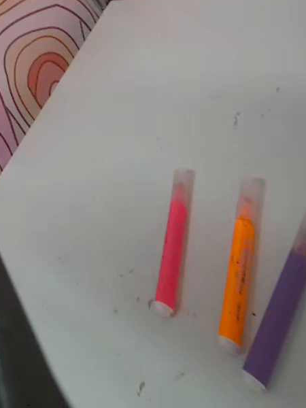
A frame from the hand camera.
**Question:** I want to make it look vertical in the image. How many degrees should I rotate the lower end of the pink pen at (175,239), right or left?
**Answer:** Turn it right by 8°.

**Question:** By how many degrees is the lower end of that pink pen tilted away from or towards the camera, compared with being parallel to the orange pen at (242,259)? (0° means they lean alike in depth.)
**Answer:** Towards by 2°.

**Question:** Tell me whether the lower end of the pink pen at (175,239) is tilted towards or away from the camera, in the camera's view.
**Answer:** Towards.

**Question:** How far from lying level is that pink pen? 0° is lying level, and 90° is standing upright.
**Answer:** 1°.

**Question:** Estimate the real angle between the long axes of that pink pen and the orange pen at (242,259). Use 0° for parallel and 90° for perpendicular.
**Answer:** 4°.

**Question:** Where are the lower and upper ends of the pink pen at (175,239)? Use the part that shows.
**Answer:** (164,316) and (185,168)

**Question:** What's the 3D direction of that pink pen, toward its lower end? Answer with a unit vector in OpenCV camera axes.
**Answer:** x=-0.22, y=0.84, z=-0.50

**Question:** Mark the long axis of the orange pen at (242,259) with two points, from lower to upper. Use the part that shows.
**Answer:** (230,351) and (253,176)

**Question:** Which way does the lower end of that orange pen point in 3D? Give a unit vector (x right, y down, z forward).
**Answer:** x=-0.29, y=0.83, z=-0.47

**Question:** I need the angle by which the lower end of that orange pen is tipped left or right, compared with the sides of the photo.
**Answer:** Left by 7°.

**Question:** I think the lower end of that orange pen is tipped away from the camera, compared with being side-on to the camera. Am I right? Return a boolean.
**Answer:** False

